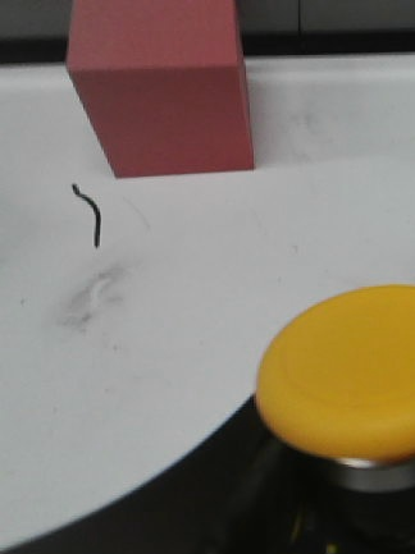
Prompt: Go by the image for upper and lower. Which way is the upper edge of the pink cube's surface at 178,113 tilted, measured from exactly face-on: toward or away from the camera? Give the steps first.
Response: Normal (right, down, forward): (0.00, 0.86, -0.51)
Result: Toward

